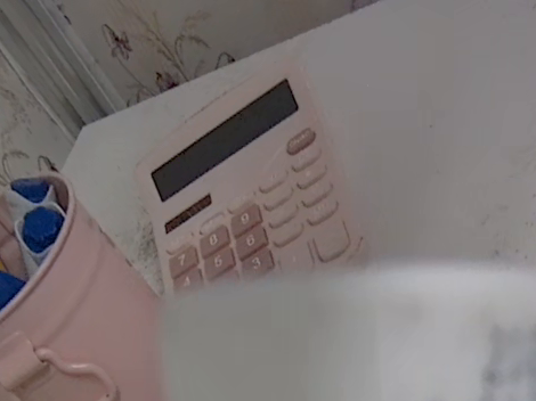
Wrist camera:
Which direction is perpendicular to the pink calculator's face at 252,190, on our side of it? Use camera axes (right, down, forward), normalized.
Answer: x=-0.51, y=-0.67, z=-0.54
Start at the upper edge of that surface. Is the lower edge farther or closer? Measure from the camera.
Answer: closer
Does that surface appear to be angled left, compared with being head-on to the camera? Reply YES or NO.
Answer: YES
